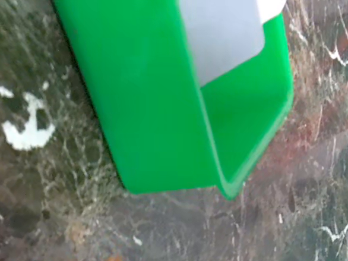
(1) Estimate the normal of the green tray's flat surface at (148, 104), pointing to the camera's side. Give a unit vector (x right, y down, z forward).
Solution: (-0.53, 0.38, -0.76)
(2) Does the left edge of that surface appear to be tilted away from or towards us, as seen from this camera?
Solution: away
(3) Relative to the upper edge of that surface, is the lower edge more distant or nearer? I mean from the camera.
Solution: more distant
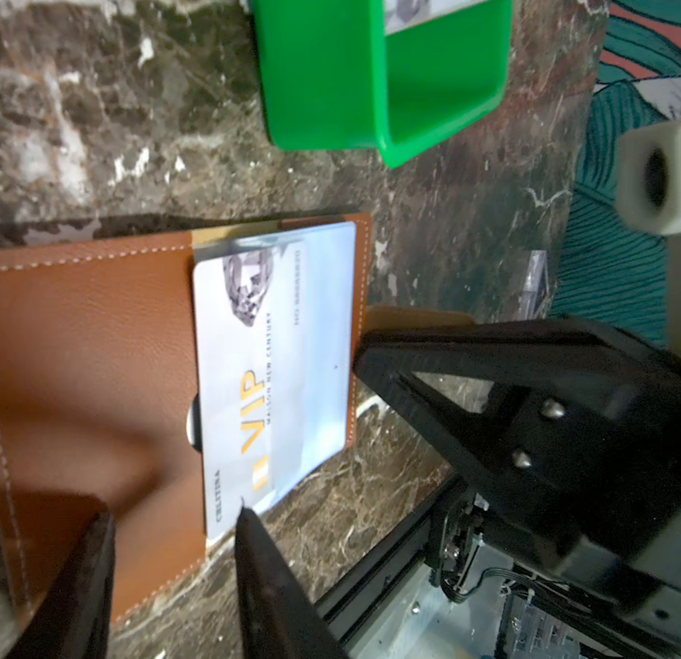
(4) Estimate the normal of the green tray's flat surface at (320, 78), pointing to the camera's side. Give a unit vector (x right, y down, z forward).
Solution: (-0.69, 0.41, -0.59)
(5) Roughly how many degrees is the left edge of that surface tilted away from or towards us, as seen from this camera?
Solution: 45 degrees away
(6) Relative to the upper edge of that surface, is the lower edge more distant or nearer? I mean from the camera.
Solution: more distant
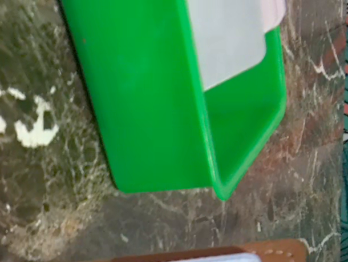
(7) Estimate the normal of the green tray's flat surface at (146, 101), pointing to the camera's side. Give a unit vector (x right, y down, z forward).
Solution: (-0.51, 0.34, -0.79)
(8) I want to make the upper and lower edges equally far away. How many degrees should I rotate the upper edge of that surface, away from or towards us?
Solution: turn it 21 degrees away from us
